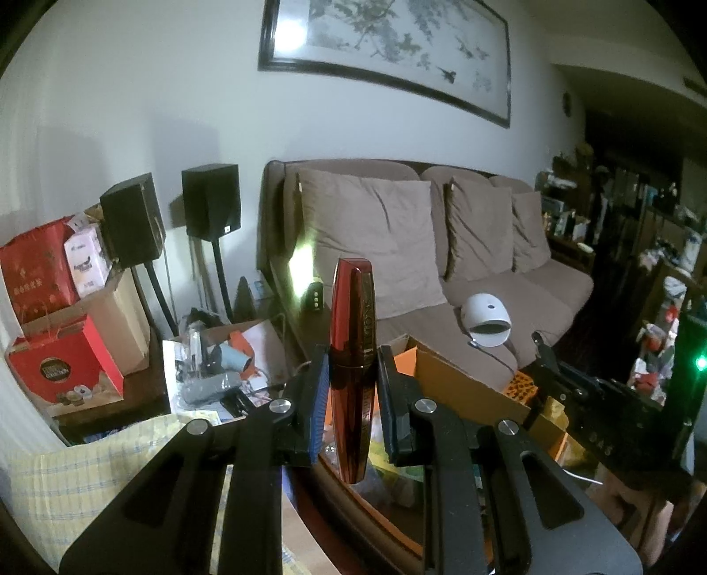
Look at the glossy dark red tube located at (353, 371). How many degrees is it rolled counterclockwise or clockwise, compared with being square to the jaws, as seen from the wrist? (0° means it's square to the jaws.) 1 degree counterclockwise.
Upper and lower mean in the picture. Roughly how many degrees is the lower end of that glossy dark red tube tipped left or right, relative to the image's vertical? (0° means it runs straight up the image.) 0 degrees.
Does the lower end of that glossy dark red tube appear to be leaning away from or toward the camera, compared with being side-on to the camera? Away from the camera.
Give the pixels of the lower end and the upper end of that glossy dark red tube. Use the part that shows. (352, 483) and (353, 258)
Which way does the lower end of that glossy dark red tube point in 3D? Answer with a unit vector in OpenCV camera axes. x=0.00, y=0.98, z=0.19
